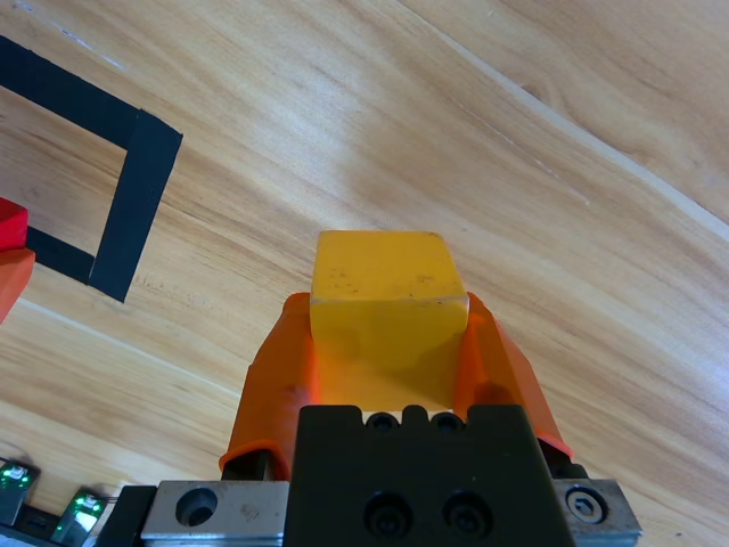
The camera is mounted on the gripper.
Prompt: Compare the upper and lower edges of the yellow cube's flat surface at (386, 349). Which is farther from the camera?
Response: The lower edge.

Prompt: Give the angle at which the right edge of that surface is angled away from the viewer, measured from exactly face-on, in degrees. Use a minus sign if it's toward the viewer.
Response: 5

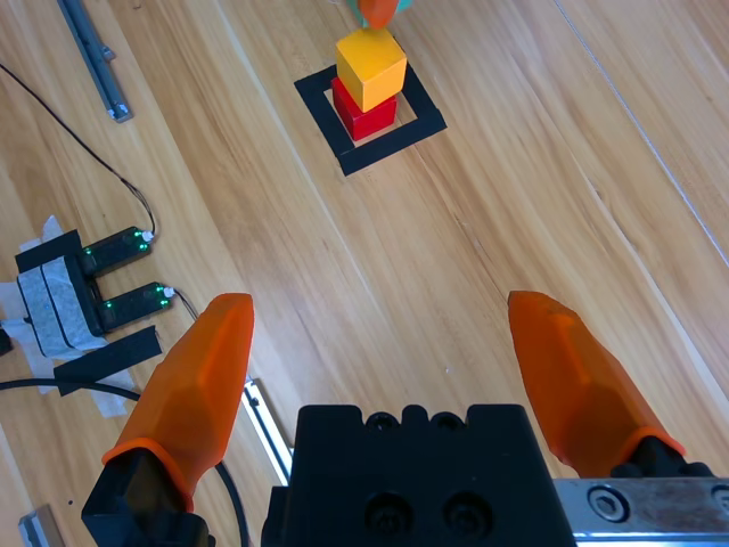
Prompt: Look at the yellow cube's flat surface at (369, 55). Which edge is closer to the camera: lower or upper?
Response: The lower edge.

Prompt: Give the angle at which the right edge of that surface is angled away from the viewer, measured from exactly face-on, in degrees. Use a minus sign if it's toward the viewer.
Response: 2

